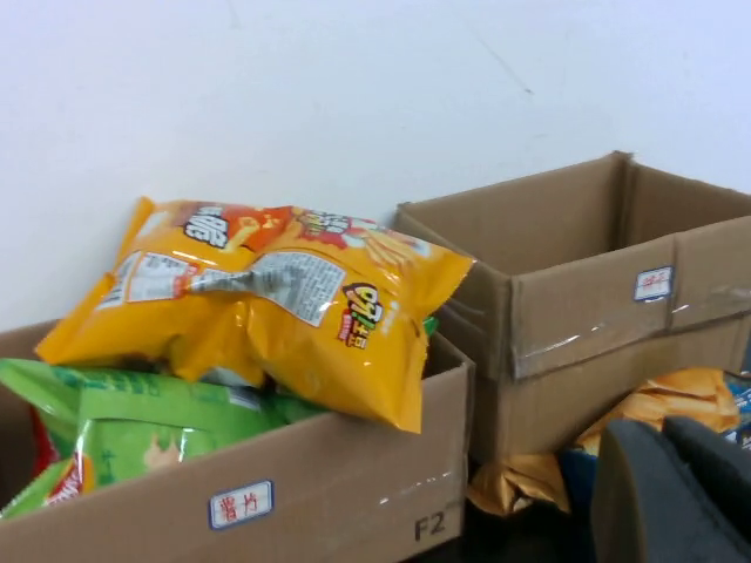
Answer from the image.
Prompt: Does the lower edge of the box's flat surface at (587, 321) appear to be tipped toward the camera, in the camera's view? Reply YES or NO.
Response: NO

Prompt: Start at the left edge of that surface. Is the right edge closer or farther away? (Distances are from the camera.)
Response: farther away

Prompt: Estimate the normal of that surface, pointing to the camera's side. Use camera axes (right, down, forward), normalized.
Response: x=0.43, y=0.44, z=-0.79

